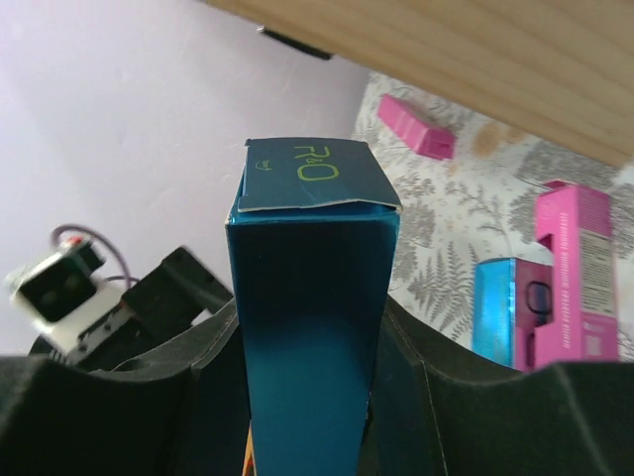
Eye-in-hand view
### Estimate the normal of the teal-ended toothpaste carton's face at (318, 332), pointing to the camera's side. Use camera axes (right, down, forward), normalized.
(0.11, 0.53, -0.84)

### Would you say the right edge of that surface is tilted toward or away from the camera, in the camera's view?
away

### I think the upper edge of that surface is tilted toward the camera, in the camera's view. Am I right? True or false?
true

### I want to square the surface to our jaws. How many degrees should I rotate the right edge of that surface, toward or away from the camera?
turn it toward the camera by 7 degrees

